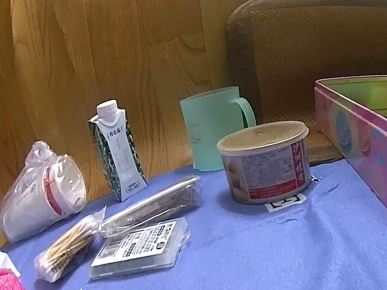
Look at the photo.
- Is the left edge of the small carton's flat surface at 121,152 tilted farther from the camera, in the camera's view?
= No
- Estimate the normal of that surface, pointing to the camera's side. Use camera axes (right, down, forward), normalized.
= [0.49, 0.01, -0.87]
